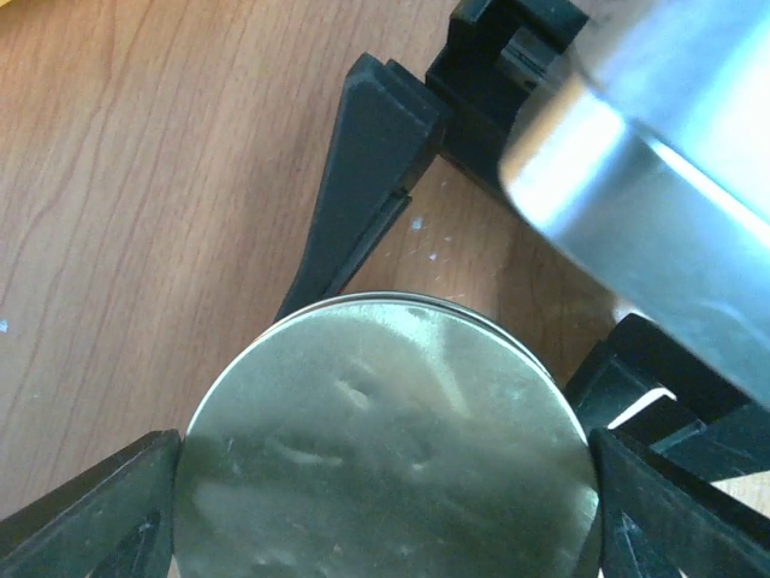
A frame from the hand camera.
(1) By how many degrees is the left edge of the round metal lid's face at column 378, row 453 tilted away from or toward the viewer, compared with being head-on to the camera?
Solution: 2 degrees away from the viewer
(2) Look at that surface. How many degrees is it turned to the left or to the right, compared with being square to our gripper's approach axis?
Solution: 2 degrees to the left
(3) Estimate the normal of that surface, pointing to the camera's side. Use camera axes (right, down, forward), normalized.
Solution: x=-0.02, y=-0.07, z=-1.00
